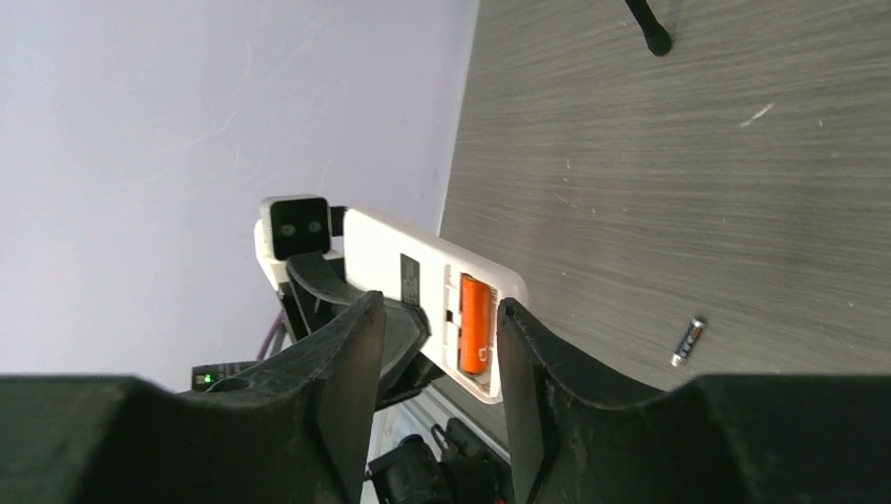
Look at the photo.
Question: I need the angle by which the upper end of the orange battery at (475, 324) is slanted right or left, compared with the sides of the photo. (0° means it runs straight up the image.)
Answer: 3 degrees right

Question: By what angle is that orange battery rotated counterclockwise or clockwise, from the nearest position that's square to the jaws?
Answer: 2 degrees clockwise

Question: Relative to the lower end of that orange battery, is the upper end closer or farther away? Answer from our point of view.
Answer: closer

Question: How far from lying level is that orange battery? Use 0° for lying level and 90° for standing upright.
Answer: 12 degrees

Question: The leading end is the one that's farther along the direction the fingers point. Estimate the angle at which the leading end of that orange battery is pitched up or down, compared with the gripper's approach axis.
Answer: 56 degrees up

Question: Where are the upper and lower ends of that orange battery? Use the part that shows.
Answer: (478, 275) and (472, 374)

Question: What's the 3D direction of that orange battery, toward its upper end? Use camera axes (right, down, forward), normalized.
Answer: x=0.03, y=-0.96, z=-0.28

